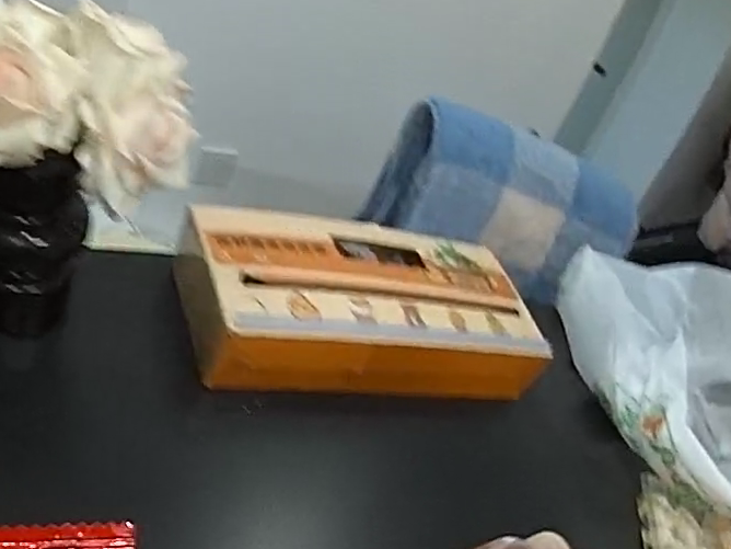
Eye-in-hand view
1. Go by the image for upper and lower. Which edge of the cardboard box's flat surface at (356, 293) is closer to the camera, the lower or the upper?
Lower
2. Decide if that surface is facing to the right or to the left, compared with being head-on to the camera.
Right
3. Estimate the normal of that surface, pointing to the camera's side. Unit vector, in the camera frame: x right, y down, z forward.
(0.44, -0.70, -0.56)
